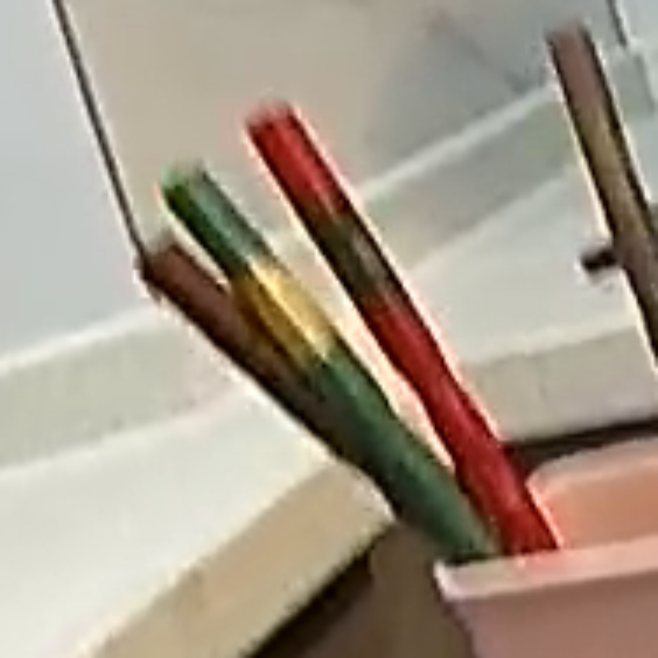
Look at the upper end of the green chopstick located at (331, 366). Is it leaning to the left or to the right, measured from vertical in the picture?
Left.
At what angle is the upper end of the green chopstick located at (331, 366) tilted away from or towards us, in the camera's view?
2 degrees towards.
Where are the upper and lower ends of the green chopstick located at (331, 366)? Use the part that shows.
(180, 170) and (483, 563)
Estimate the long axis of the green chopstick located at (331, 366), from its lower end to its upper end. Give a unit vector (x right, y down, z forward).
[-0.61, -0.79, -0.02]
